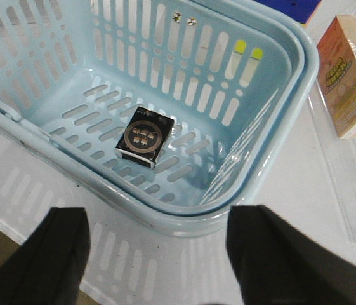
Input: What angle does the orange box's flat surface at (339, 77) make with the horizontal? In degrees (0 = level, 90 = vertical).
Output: 89°
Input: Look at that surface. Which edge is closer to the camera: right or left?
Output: The right edge
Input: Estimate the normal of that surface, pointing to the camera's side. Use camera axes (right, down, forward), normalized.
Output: (-0.99, 0.00, -0.13)
